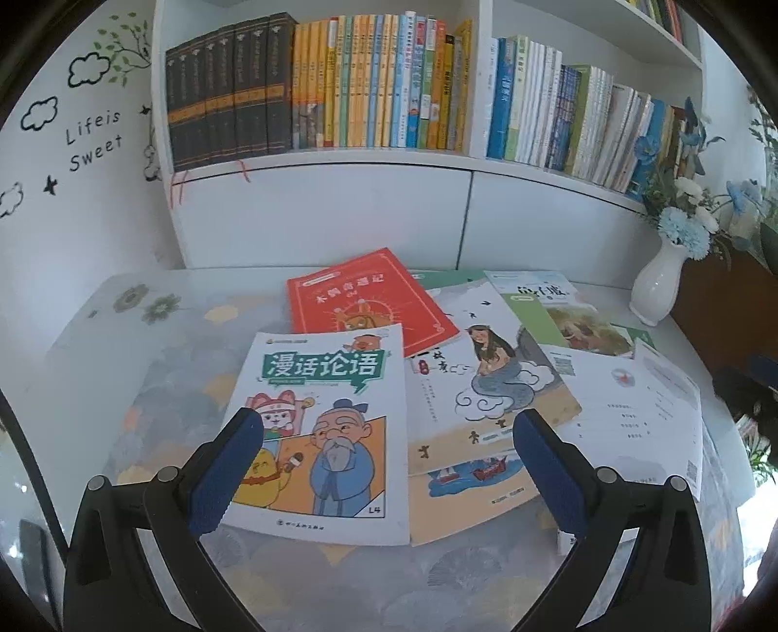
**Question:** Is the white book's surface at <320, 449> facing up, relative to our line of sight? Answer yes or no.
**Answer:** yes

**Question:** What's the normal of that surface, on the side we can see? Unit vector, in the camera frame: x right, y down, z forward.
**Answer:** x=-0.06, y=-0.75, z=-0.66

